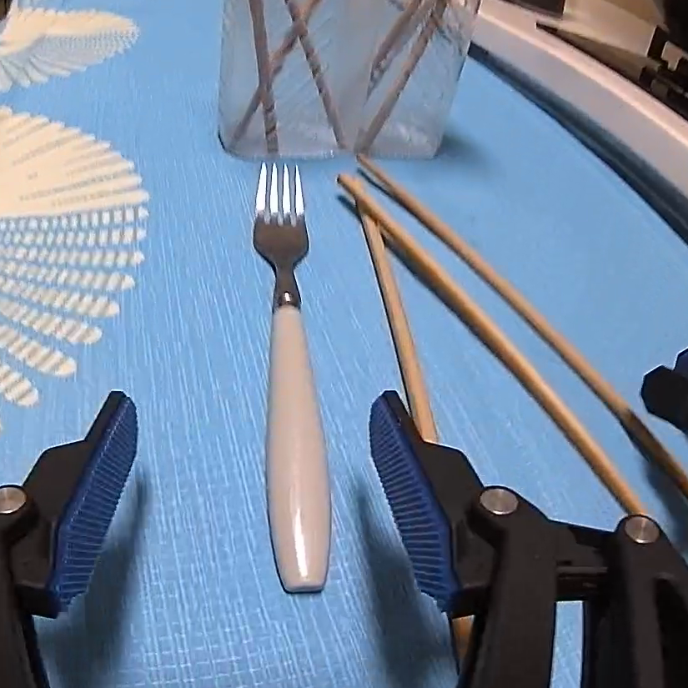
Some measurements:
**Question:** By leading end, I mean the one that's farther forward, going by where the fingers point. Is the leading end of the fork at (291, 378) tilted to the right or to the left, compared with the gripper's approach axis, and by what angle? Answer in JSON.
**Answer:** {"direction": "none", "degrees": 0}

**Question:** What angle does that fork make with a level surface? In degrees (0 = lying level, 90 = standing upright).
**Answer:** 4 degrees.

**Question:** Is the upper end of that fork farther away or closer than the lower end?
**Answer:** Farther away.

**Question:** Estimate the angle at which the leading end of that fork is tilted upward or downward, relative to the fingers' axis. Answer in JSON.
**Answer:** {"direction": "up", "degrees": 23}

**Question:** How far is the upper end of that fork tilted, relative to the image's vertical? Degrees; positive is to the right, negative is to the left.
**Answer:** -4

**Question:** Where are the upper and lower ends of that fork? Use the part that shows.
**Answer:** (275, 163) and (304, 592)

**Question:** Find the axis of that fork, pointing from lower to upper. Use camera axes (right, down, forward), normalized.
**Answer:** (-0.13, -0.72, 0.68)

